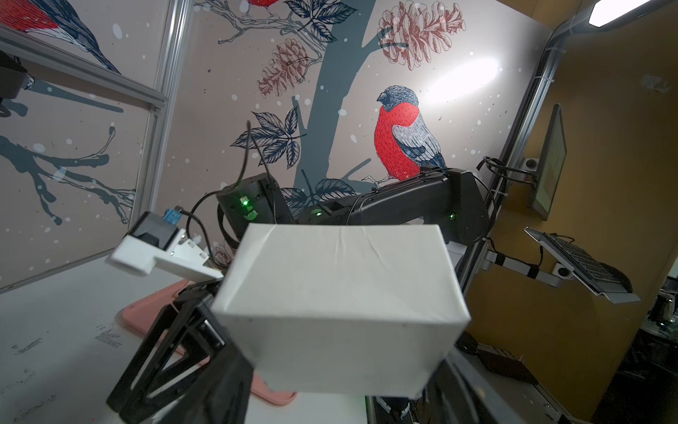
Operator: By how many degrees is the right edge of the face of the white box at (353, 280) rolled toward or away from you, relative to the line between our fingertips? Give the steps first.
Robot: Normal (right, down, forward): x=-0.05, y=-0.71, z=-0.70
Line between the fingertips: x=1.00, y=0.00, z=0.01
Result: Toward me by 3°
